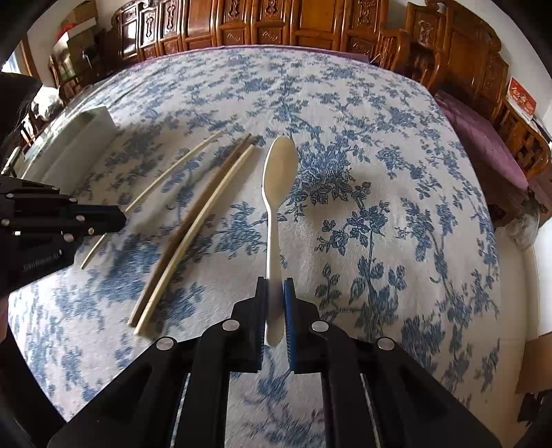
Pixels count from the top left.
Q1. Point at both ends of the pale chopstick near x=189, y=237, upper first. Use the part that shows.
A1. x=253, y=144 and x=137, y=336

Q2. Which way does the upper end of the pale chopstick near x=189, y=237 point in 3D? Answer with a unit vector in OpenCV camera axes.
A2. (0.39, -0.80, 0.44)

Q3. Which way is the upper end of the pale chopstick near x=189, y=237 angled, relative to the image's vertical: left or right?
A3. right

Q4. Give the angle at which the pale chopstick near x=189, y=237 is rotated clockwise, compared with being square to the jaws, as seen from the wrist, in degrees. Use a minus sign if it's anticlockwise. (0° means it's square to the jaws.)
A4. 30

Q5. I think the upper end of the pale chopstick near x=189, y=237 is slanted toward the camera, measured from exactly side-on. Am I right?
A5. no

